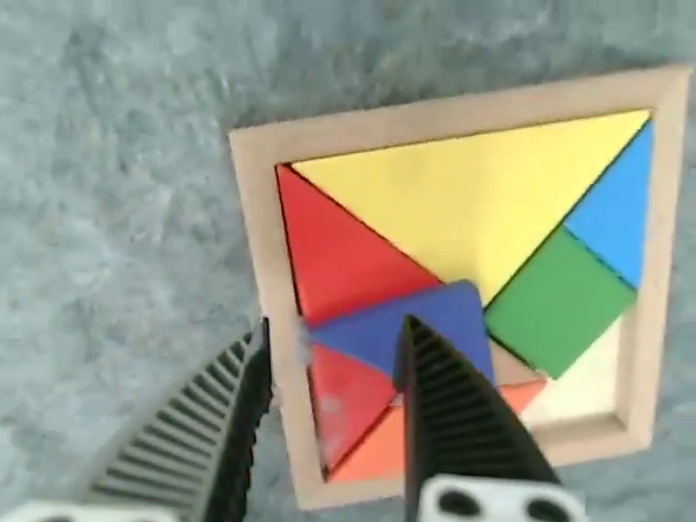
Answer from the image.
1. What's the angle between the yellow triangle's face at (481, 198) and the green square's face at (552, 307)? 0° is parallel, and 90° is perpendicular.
2°
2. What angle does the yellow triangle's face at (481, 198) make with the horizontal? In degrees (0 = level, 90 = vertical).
2°
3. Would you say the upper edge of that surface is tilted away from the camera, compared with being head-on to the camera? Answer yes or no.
No
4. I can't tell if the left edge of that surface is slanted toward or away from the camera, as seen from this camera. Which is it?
Toward
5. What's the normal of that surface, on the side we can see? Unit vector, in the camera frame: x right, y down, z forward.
(0.07, 0.32, -0.94)
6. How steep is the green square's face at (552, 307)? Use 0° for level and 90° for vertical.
1°
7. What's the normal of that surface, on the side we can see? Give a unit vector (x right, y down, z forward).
(0.06, 0.29, -0.96)
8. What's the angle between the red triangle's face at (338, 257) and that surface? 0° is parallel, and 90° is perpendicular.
2°
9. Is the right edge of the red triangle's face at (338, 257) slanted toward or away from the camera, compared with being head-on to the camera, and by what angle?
Away by 4°
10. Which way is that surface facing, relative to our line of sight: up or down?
Down
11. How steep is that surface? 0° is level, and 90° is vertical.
2°
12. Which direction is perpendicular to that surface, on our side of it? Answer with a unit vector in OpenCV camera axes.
(0.09, 0.28, -0.96)
